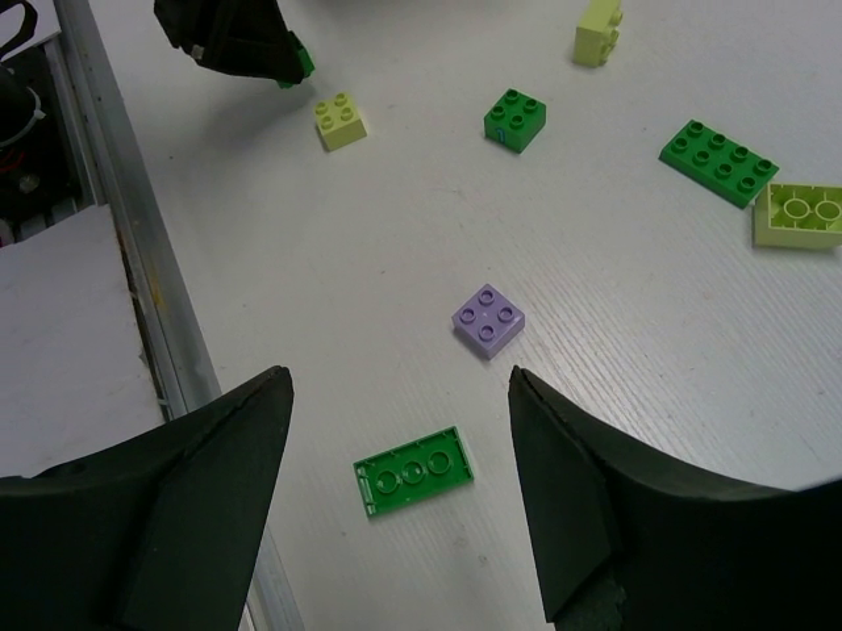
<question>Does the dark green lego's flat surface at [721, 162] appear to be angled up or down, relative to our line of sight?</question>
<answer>Up</answer>
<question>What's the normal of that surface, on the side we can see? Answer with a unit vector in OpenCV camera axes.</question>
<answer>[-0.21, -0.35, -0.91]</answer>
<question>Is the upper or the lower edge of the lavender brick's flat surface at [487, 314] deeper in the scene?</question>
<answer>The upper edge</answer>
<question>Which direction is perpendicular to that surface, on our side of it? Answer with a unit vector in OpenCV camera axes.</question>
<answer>[-0.22, -0.36, -0.91]</answer>
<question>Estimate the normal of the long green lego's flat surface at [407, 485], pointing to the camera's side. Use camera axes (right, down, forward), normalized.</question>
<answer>[-0.18, -0.32, -0.93]</answer>
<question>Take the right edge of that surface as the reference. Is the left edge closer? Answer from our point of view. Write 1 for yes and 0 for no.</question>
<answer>0</answer>
